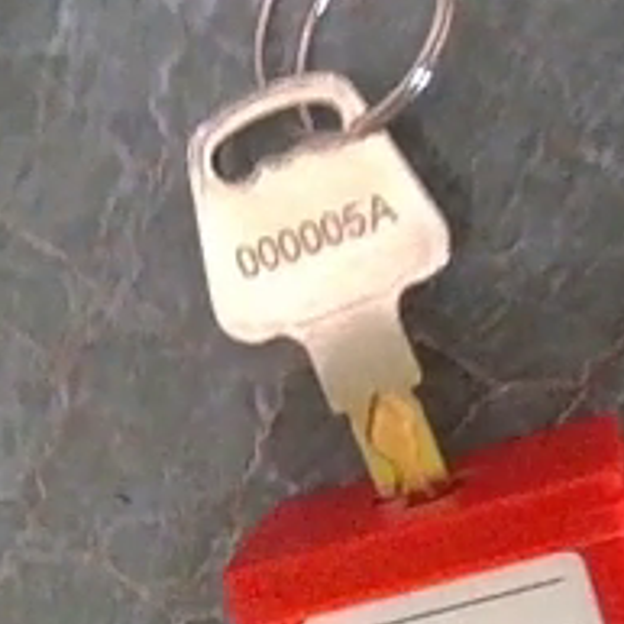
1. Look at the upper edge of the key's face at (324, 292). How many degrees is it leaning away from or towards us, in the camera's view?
towards us by 9 deg
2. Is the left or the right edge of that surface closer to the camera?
the right edge
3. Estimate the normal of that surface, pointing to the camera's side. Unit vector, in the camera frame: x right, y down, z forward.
x=-0.24, y=0.17, z=-0.96
